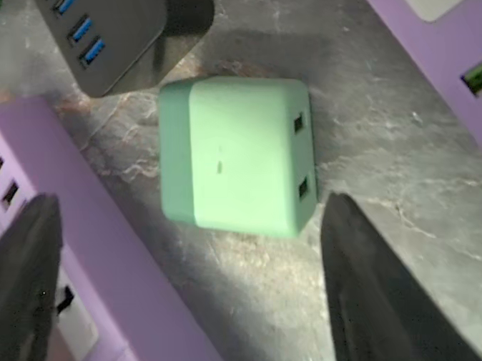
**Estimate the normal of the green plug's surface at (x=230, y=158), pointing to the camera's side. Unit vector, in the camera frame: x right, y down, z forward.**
(-0.38, 0.27, -0.88)

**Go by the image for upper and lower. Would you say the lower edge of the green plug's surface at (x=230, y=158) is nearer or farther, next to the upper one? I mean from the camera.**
farther

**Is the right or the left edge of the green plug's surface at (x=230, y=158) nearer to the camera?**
the right edge

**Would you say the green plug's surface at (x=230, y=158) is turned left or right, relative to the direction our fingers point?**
left

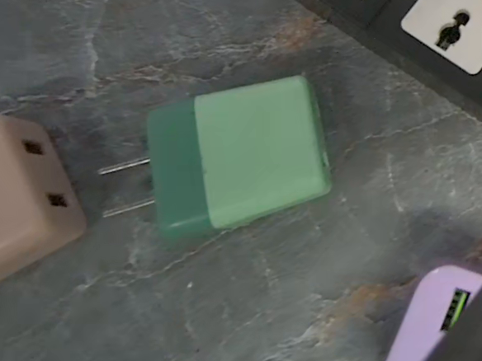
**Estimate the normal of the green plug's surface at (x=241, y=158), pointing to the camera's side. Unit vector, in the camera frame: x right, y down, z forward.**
(-0.21, -0.05, -0.98)

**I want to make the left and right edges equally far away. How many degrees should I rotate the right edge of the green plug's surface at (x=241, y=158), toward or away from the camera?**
turn it 12 degrees away from the camera

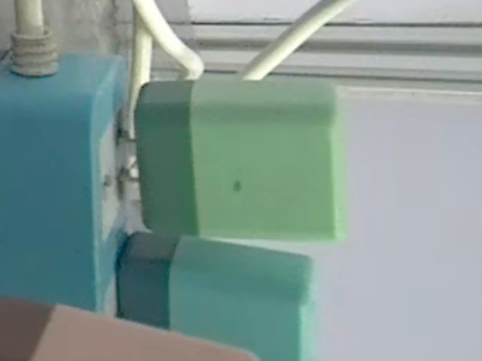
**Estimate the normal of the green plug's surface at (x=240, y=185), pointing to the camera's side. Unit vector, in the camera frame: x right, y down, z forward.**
(-0.05, 0.42, -0.91)

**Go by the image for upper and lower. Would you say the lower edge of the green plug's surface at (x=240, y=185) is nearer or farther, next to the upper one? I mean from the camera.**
farther

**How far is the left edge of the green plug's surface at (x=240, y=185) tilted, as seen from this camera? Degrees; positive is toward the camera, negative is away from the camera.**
-3

